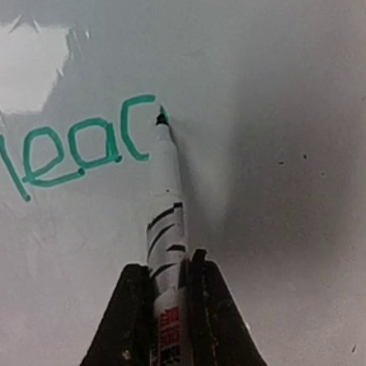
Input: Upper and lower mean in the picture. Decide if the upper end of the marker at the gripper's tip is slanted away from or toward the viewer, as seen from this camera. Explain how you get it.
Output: Ends: upper (x=162, y=107); lower (x=174, y=365)
Axis, lower to upper (right, down, forward): [-0.06, -0.57, 0.82]
Result: Away.
